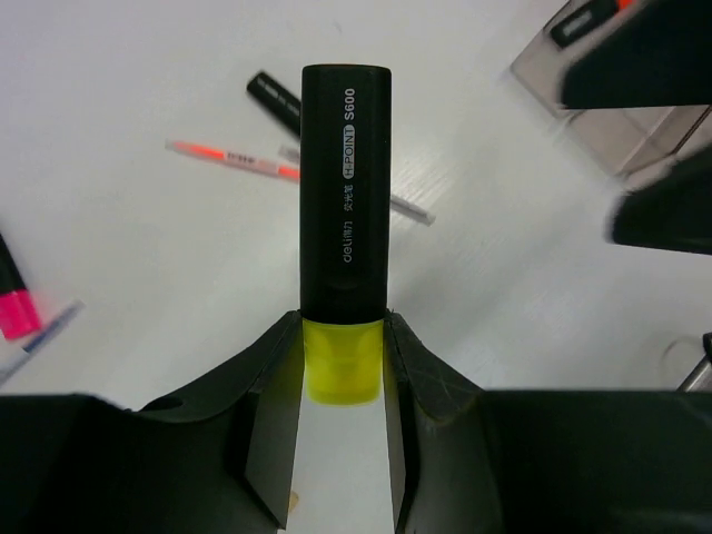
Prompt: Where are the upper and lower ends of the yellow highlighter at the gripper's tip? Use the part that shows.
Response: <344, 64> and <342, 404>

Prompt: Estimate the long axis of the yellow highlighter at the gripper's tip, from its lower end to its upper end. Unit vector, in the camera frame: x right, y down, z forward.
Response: [0.01, -0.96, -0.29]

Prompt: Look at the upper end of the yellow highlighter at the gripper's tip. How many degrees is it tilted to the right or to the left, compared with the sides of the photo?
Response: 0 degrees.

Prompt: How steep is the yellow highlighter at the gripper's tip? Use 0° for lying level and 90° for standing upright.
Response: 23 degrees.

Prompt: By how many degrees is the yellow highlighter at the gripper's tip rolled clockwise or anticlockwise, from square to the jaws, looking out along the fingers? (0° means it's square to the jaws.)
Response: 2 degrees clockwise.

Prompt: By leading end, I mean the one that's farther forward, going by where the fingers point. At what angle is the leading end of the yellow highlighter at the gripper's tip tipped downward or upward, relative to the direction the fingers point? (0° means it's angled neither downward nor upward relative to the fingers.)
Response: 57 degrees up.

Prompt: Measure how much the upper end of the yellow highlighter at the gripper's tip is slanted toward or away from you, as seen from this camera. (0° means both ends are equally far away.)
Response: 15 degrees toward.

